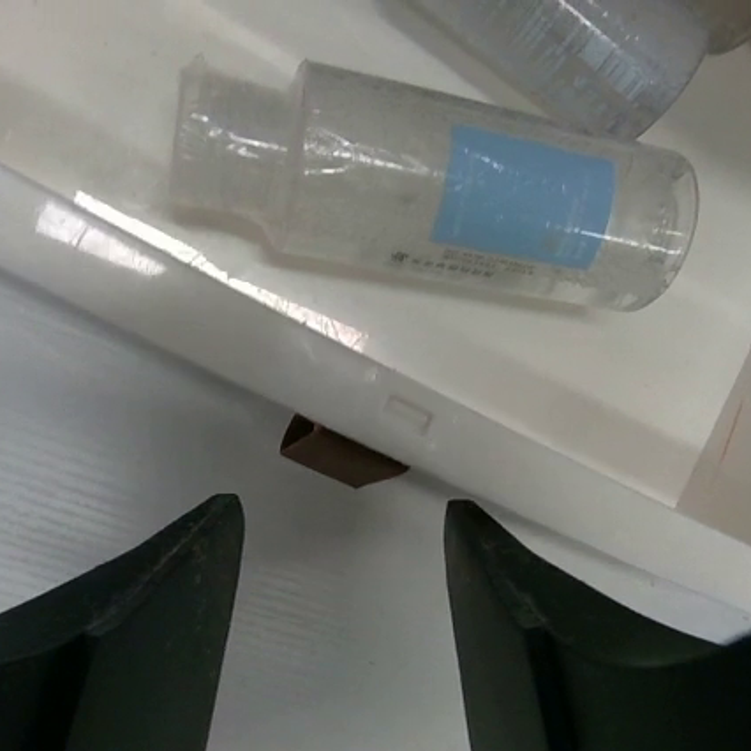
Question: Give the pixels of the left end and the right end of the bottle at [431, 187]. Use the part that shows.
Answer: [176, 129] and [687, 247]

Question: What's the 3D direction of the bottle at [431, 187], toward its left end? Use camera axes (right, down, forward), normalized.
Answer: (-0.97, -0.19, -0.12)

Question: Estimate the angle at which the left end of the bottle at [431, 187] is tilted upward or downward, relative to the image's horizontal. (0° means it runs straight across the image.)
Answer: 13 deg upward

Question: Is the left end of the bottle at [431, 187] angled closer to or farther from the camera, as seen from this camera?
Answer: closer to the camera

